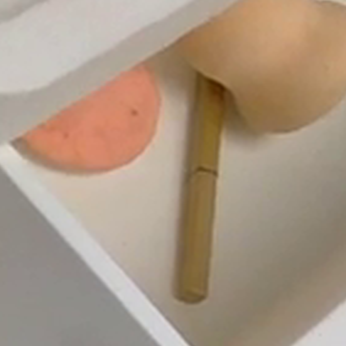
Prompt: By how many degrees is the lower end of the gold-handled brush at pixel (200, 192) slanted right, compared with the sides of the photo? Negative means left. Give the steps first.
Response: Ends: lower (189, 303); upper (212, 77)
Result: -6

